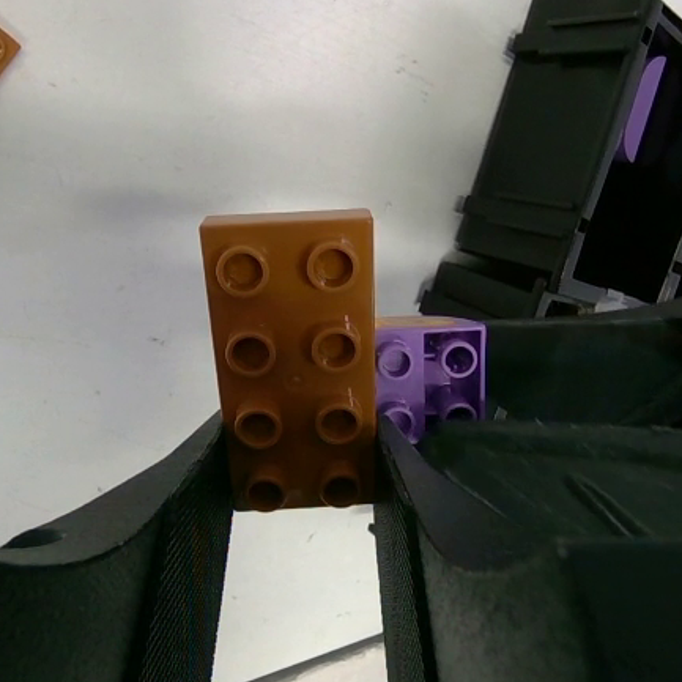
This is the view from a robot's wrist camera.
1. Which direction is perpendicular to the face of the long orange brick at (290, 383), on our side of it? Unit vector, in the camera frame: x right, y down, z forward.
[0.08, 0.35, -0.93]
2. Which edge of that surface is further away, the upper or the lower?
The lower edge.
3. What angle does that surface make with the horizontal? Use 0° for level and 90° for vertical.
32°.
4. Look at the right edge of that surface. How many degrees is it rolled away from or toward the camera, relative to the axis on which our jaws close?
4° away from the camera.
